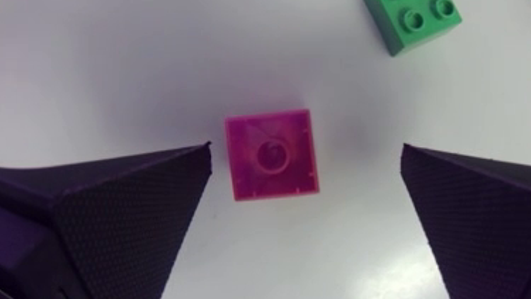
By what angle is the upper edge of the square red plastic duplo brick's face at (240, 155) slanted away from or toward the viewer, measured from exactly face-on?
Toward the viewer by 2°
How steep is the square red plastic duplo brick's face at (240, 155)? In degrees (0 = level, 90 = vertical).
3°
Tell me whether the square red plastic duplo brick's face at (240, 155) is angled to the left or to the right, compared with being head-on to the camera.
To the left
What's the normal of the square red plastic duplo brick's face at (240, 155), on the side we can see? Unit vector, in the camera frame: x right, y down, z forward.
x=-0.14, y=0.01, z=-0.99
